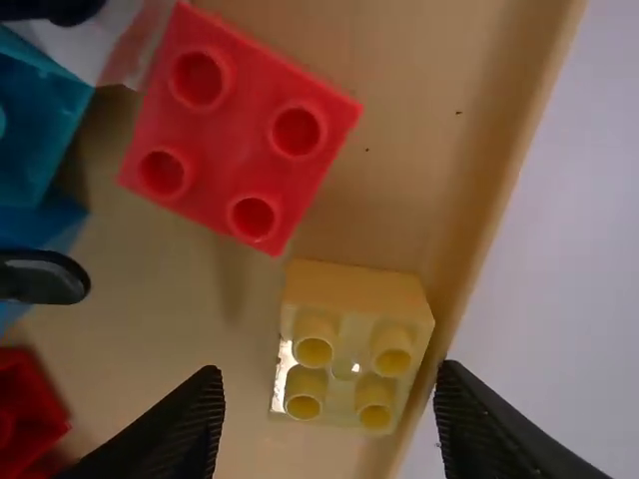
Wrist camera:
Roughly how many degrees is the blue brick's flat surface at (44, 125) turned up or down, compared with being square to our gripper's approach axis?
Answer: Down by 11°
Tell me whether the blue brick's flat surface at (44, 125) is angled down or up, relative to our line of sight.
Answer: Down
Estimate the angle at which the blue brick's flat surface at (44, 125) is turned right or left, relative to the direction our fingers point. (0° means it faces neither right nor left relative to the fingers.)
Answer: Right by 10°
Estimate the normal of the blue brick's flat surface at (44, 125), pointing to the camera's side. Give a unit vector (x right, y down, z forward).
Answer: [0.16, 0.58, -0.80]
